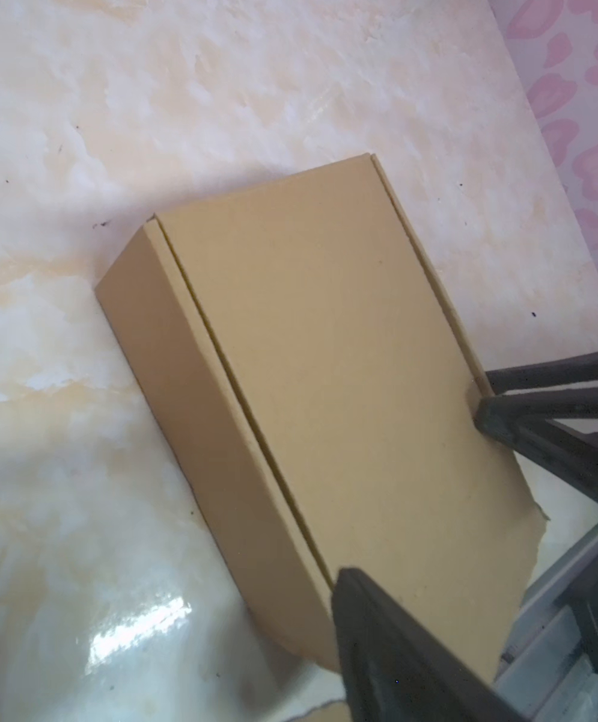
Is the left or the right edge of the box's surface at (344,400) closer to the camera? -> Left.
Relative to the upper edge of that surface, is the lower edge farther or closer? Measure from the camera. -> Closer.
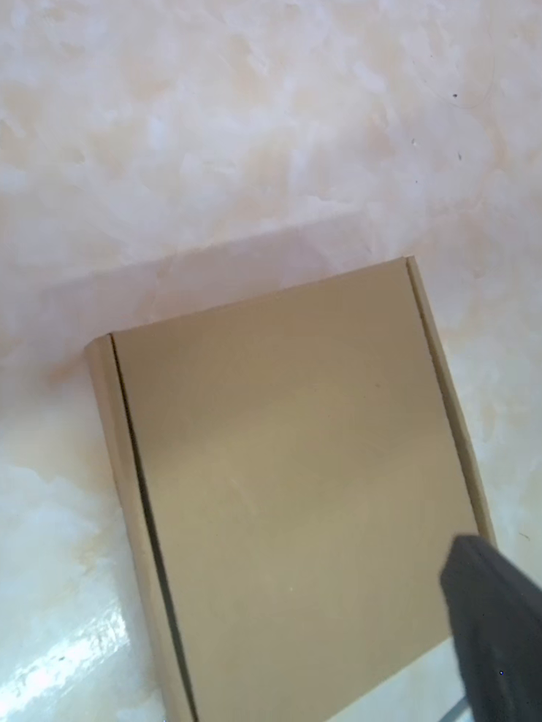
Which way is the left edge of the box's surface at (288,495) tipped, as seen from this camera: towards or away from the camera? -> Towards.
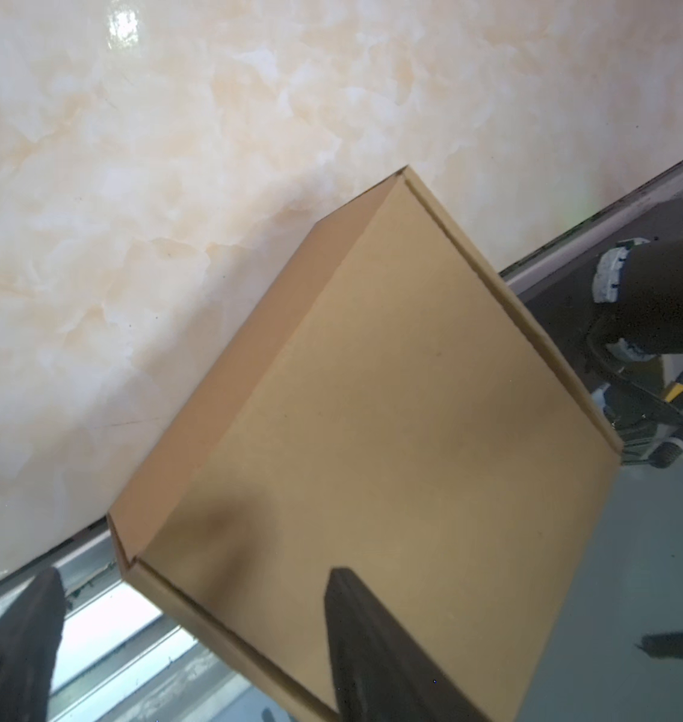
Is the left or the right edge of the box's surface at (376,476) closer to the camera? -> Left.
